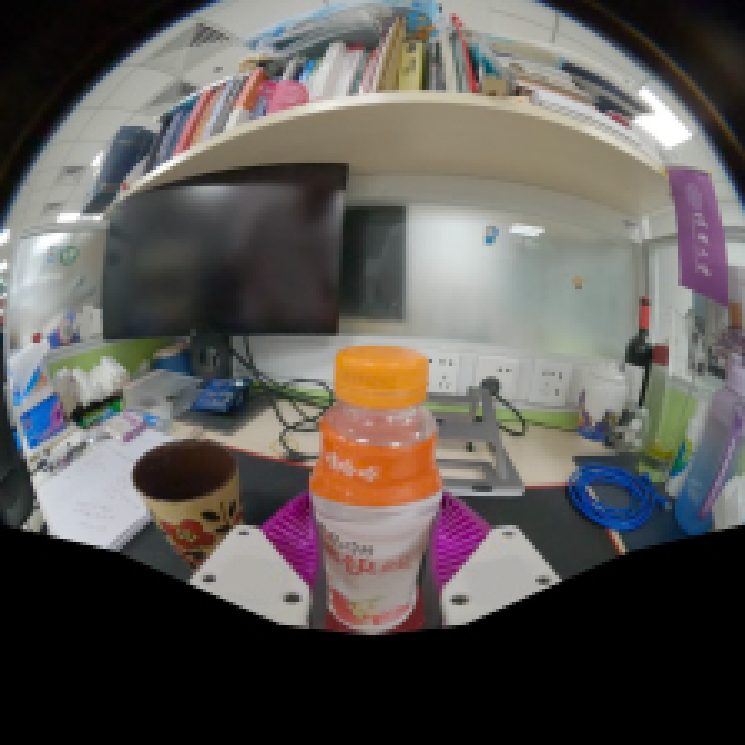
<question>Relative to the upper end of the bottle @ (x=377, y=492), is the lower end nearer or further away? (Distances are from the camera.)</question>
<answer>Further away</answer>
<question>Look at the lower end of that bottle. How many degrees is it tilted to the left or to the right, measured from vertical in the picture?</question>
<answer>1° left</answer>
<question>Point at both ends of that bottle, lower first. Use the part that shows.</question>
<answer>(x=373, y=631) and (x=380, y=346)</answer>
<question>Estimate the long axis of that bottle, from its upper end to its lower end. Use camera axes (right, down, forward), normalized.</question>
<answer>x=-0.01, y=0.99, z=0.15</answer>
